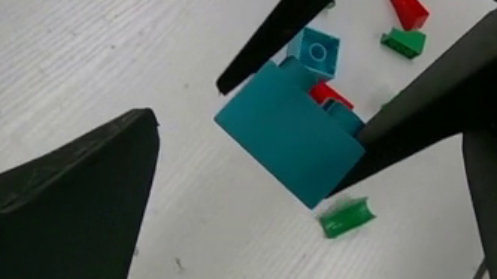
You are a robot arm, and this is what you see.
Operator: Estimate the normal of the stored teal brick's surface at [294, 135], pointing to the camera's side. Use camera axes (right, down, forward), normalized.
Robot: (0.02, 0.13, -0.99)
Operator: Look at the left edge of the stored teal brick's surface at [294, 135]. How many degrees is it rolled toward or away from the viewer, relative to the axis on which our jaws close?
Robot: toward by 9 degrees
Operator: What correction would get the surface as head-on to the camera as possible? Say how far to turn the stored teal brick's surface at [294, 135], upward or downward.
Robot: turn it up by 7 degrees
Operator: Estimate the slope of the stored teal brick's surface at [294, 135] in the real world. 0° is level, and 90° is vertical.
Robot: 26 degrees
